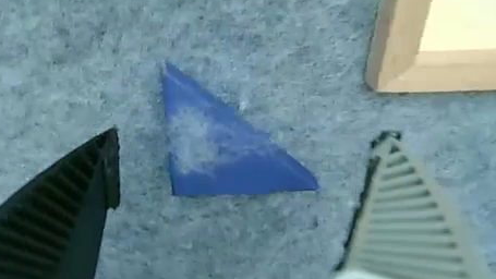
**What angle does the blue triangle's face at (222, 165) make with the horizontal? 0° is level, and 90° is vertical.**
10°

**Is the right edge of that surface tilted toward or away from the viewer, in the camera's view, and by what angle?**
0°

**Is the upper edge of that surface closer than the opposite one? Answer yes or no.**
yes

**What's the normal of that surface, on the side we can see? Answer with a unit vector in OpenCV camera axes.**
[0.05, 0.49, -0.87]

